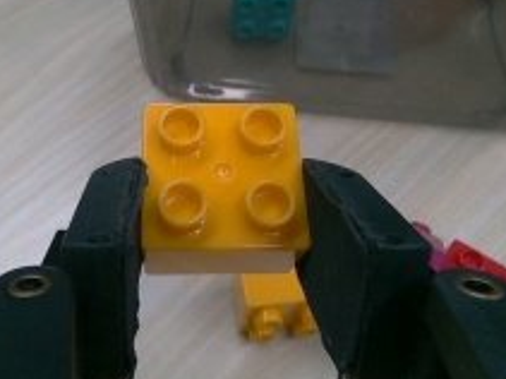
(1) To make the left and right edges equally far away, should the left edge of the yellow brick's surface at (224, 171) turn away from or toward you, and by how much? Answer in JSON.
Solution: {"turn": "away", "degrees": 5}
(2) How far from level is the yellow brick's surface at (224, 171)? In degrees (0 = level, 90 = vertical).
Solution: 8 deg
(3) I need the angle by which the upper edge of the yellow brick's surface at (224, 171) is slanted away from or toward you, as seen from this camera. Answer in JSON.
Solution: {"direction": "away", "degrees": 25}
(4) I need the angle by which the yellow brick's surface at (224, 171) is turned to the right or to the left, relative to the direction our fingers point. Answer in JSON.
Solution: {"direction": "none", "degrees": 0}
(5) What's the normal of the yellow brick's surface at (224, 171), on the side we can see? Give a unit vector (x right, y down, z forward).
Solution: [0.13, -0.40, -0.91]
